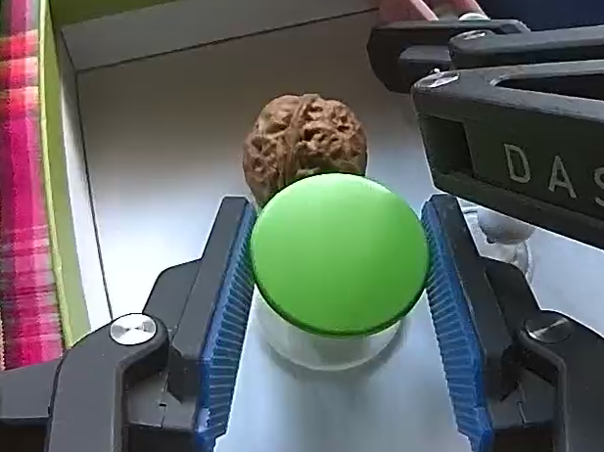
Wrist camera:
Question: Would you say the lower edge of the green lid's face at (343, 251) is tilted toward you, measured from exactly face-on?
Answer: yes

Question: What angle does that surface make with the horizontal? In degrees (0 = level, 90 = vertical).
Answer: 4°

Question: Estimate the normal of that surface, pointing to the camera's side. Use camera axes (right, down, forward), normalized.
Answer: [-0.01, -0.38, -0.93]

